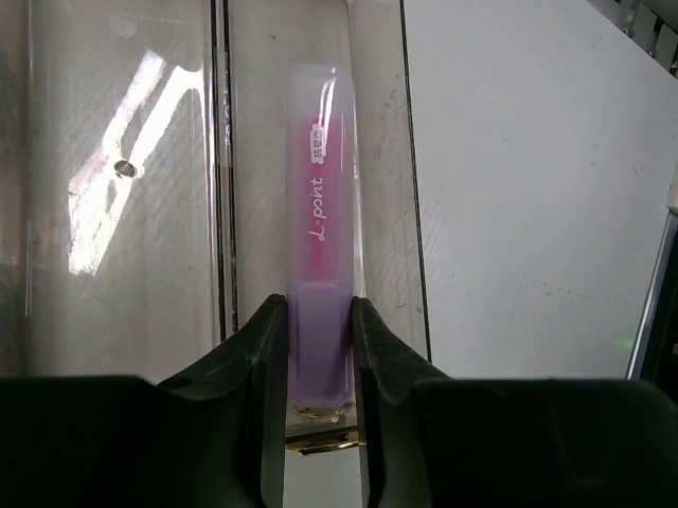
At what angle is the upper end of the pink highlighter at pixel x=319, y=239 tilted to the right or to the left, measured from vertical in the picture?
0°
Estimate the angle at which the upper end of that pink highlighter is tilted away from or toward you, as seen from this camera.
away from me by 2°
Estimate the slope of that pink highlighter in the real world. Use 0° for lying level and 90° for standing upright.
6°
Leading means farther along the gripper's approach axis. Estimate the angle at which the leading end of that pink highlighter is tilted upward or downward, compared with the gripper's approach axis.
upward by 40°
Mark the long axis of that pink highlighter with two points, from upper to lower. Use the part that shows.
x=319, y=64 and x=320, y=407
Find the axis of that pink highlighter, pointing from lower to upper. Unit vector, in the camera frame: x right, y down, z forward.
(0.00, -1.00, 0.00)
